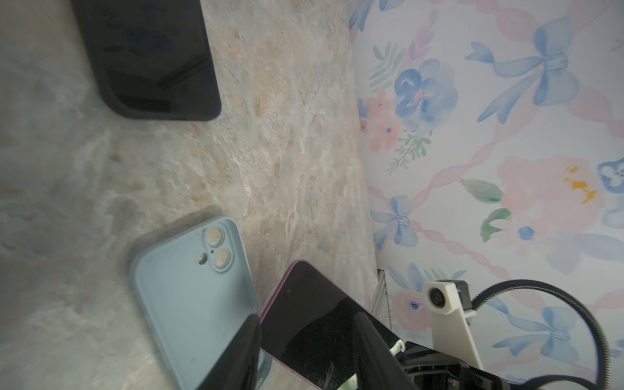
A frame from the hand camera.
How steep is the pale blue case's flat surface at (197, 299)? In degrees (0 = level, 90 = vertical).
1 degree

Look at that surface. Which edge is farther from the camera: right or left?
right

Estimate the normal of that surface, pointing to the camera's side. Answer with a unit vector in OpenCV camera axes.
[0.88, -0.06, -0.48]

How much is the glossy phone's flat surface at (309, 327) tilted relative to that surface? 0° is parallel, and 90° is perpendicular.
36 degrees

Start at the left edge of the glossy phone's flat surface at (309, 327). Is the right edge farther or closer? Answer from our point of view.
farther

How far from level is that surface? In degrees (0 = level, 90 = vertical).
36 degrees

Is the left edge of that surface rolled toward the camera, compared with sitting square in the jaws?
yes

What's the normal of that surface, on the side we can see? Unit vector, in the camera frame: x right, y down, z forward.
[0.42, -0.19, -0.89]

